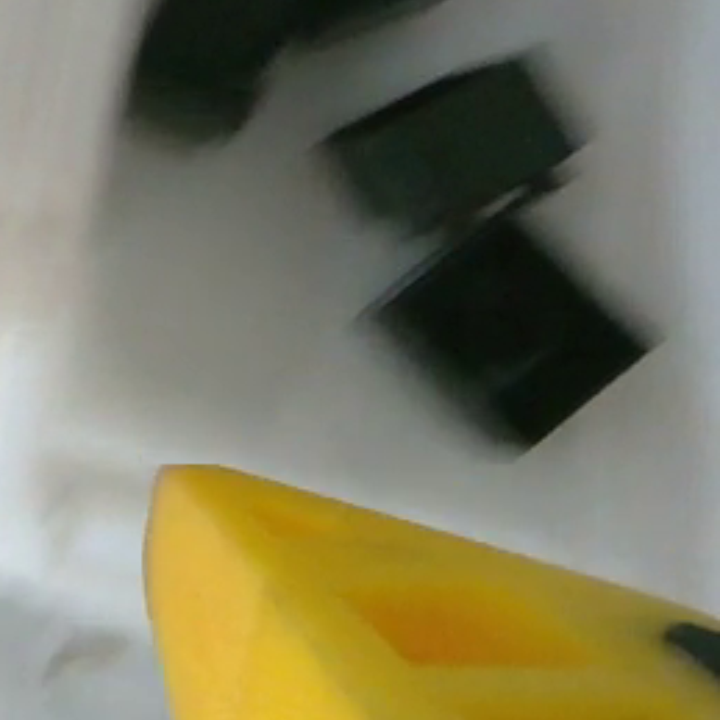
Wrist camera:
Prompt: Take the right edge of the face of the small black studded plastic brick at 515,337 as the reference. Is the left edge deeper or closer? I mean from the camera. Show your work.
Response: Normal (right, down, forward): [0.24, -0.02, -0.97]
Result: Closer.

